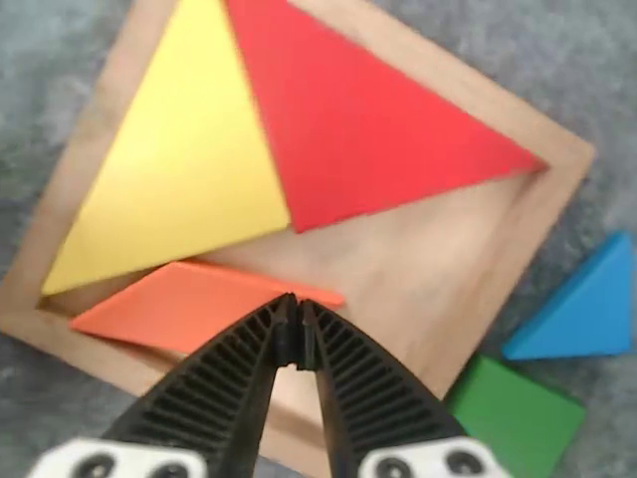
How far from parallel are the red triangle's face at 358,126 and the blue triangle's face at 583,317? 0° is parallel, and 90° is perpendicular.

4°

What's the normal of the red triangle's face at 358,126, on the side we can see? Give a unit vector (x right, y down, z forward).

x=0.04, y=0.17, z=-0.98

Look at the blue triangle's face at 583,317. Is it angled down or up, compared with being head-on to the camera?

down

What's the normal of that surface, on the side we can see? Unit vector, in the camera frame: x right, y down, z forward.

x=-0.03, y=0.15, z=-0.99

